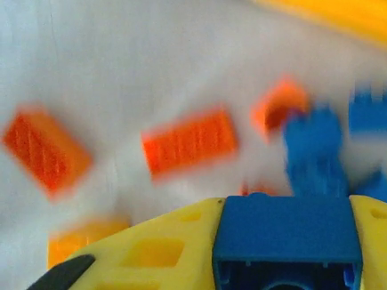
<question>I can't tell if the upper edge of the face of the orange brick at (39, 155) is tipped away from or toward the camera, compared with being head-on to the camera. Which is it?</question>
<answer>Toward the camera.</answer>
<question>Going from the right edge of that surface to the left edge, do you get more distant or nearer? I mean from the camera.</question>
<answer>More distant.</answer>
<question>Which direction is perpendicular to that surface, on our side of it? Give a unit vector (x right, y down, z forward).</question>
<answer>(-0.43, 0.15, -0.89)</answer>
